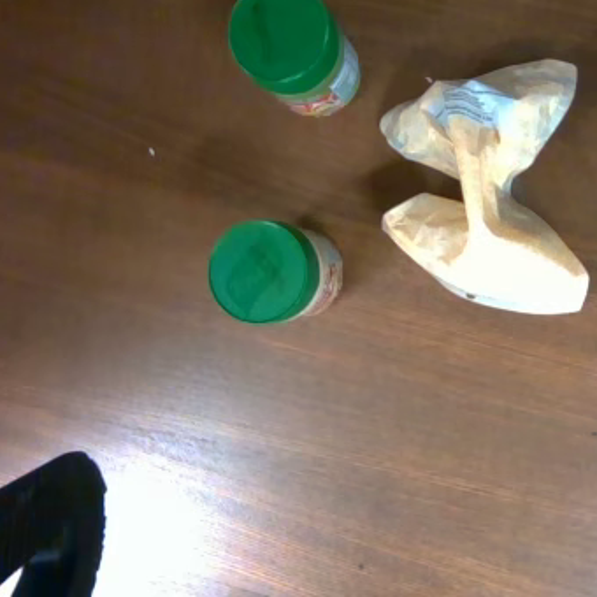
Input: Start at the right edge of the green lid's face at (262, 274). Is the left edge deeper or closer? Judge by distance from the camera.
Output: Deeper
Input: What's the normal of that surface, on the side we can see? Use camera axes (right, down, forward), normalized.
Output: (-0.31, 0.02, -0.95)
